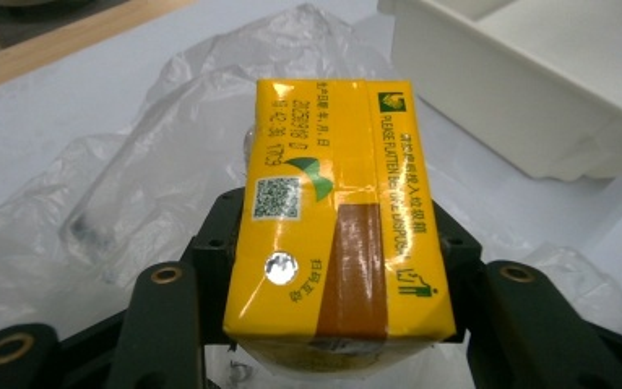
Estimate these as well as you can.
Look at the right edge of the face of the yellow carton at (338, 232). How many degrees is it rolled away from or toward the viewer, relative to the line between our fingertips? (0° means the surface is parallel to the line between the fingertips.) Toward by 2°.
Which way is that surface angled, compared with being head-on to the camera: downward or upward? Up.
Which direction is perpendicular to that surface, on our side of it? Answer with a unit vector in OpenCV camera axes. [0.03, -0.49, -0.87]
